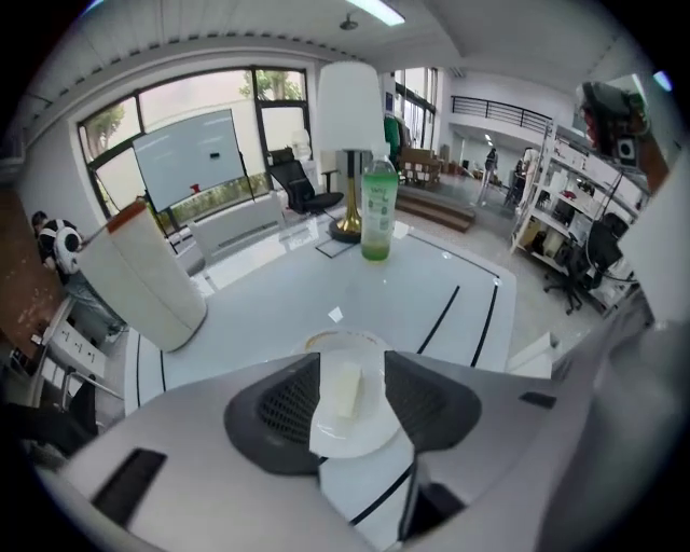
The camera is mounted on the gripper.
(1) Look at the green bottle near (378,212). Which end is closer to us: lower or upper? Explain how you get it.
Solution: Ends: upper (381,160); lower (374,260)
Axis, lower to upper (right, down, forward): [-0.04, -0.73, -0.69]
Result: upper
